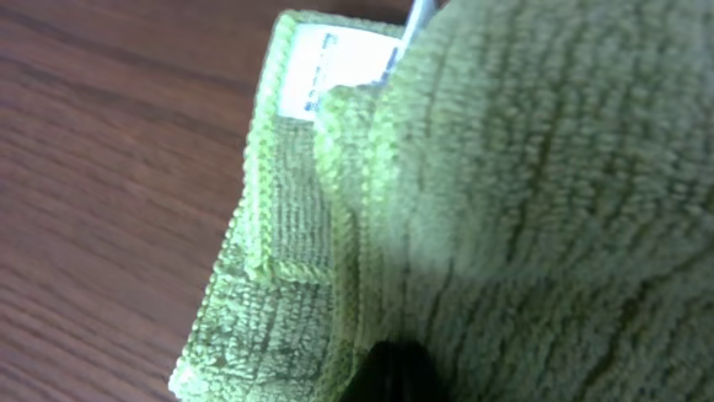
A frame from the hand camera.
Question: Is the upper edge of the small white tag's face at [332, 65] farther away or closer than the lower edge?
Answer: Farther away.

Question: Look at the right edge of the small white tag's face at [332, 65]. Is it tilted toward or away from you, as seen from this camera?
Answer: Toward me.

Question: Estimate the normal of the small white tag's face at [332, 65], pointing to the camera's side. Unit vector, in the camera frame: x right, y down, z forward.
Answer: x=-0.18, y=-0.10, z=-0.98

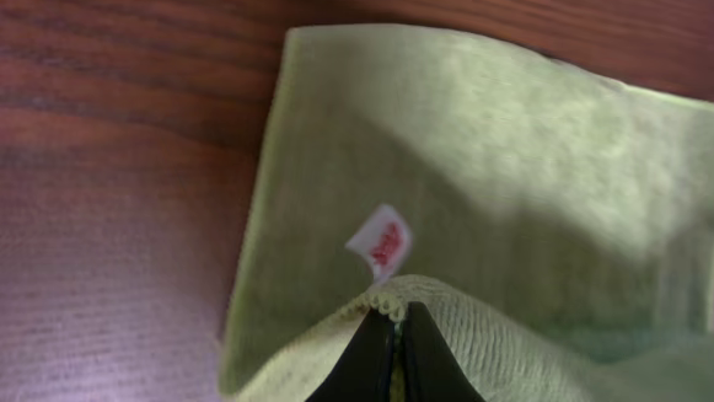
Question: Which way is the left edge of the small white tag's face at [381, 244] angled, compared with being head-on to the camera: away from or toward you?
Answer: Toward me.

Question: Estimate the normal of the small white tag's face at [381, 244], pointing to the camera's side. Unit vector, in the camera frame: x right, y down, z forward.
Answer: x=0.34, y=-0.01, z=-0.94

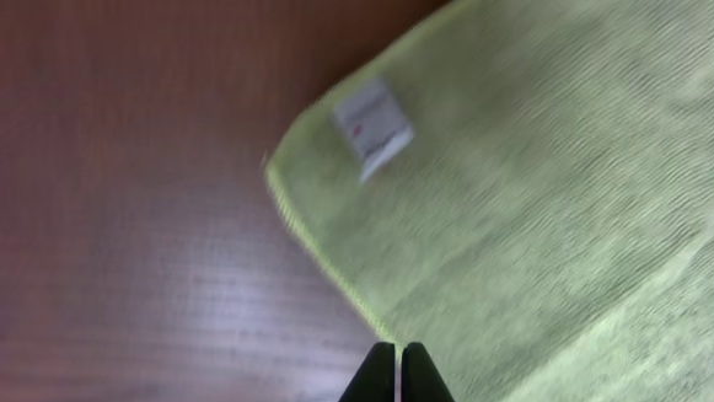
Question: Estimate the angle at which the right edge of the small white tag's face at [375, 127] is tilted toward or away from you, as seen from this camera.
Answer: Away from me by 4°.

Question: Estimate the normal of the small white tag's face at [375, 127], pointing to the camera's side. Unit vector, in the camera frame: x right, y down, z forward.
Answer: x=0.03, y=0.12, z=-0.99

